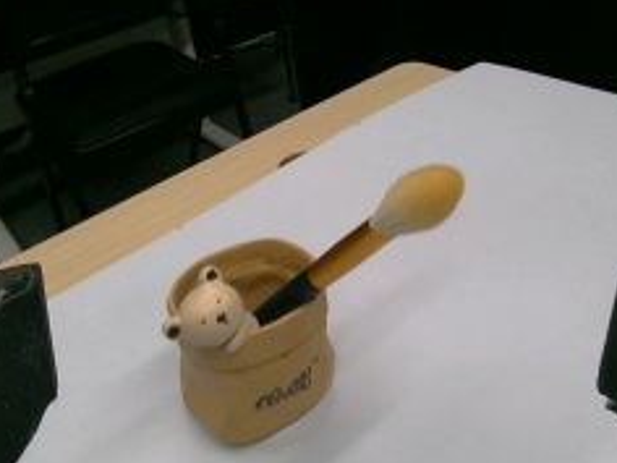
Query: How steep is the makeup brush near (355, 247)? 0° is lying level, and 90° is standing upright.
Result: 50 degrees
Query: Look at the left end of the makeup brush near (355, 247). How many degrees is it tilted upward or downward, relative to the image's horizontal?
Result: down by 37 degrees
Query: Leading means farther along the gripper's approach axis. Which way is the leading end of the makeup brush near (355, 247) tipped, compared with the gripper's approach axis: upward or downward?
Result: down
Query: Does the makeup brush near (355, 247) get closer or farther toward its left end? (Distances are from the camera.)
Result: farther
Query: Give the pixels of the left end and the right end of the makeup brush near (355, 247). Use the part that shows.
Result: (257, 321) and (457, 170)
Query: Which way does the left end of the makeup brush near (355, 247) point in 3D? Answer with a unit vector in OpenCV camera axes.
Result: [-0.52, 0.46, 0.72]
